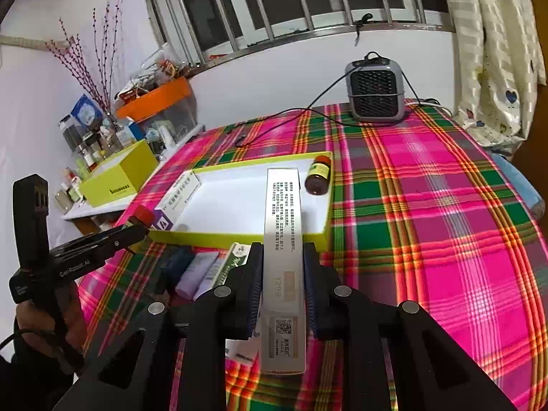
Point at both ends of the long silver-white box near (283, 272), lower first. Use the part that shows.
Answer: (283, 374) and (282, 167)
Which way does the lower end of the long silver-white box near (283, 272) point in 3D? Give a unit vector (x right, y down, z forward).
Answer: x=-0.02, y=0.82, z=-0.58
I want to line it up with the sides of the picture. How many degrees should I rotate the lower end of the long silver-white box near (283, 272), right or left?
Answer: 0°
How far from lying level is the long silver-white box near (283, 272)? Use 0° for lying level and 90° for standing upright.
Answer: 12°
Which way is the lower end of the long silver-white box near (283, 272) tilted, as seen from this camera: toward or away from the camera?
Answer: toward
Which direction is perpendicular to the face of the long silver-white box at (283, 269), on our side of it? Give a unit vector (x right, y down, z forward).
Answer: x=-0.13, y=-0.57, z=-0.81
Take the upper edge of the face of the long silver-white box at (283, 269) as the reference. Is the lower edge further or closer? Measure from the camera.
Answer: closer
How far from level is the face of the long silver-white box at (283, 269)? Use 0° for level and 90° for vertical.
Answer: 16°
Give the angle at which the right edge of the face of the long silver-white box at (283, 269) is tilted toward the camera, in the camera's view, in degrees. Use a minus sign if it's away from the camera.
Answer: 6
